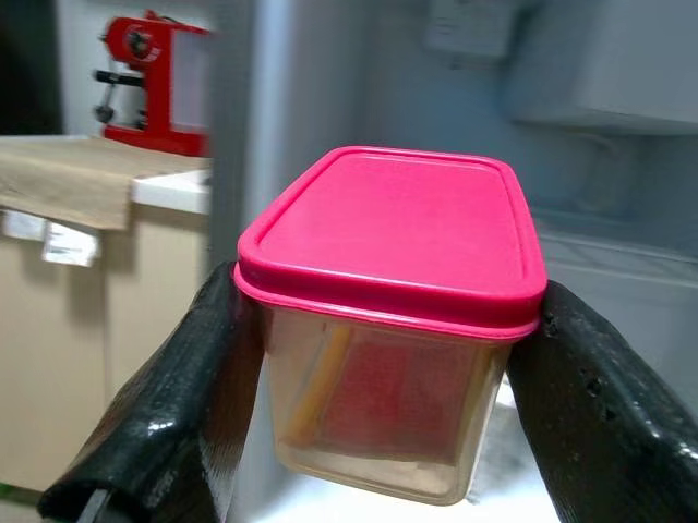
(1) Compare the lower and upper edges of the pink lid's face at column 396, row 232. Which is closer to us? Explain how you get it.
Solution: Normal (right, down, forward): x=0.02, y=-0.89, z=-0.46
Result: the lower edge
